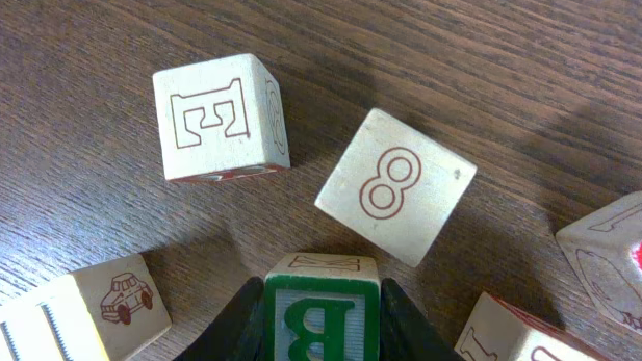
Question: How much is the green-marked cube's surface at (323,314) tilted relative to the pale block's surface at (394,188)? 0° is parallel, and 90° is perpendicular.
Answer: 1 degree.

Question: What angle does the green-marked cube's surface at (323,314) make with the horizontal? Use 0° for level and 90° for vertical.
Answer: 1 degree.

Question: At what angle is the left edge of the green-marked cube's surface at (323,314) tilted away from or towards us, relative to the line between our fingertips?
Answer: Away by 4 degrees.

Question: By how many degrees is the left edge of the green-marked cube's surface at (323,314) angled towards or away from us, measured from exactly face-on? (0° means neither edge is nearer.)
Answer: Away by 4 degrees.

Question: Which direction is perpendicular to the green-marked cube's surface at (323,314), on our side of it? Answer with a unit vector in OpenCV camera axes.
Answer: (-0.08, -0.03, -1.00)

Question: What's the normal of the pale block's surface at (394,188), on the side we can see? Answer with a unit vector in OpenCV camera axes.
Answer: (-0.10, -0.02, -1.00)

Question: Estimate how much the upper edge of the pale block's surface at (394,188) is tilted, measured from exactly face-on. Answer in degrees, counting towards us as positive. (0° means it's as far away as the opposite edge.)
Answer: 0

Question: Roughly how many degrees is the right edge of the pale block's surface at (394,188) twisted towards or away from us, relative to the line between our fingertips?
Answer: Towards by 5 degrees.

